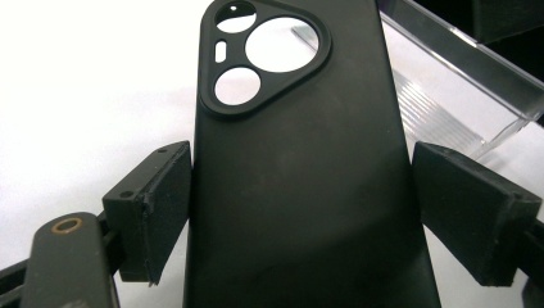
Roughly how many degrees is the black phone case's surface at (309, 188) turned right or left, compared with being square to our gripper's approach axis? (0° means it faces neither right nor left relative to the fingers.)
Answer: Left by 6°
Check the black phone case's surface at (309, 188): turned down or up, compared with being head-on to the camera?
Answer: Up
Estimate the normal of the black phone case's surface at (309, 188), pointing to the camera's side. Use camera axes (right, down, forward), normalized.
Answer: [-0.09, -0.30, -0.95]
